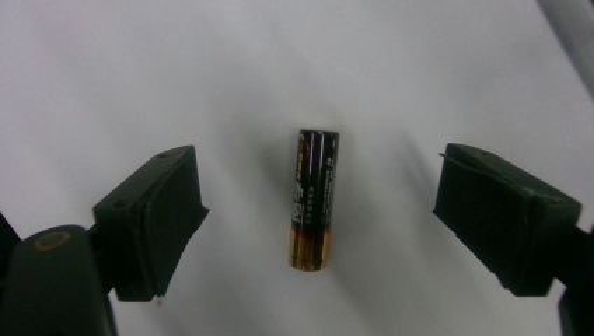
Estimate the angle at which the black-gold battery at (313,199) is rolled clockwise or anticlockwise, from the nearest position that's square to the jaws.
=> 4° clockwise
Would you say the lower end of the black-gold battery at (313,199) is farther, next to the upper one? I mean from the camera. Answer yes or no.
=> yes
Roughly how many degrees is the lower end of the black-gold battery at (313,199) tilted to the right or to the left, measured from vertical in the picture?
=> 5° left
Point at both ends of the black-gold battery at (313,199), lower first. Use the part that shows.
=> (307,270) and (318,130)
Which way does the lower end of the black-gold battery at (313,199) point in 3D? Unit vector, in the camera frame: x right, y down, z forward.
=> [-0.07, 0.99, 0.15]
